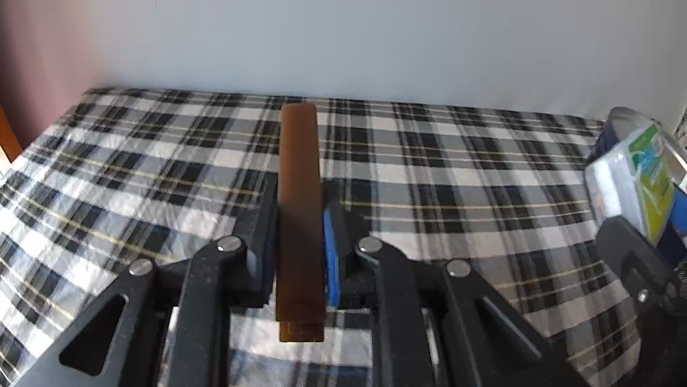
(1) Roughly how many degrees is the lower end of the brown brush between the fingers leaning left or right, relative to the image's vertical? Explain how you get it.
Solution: Ends: lower (304, 342); upper (296, 103)
Result: 2° right
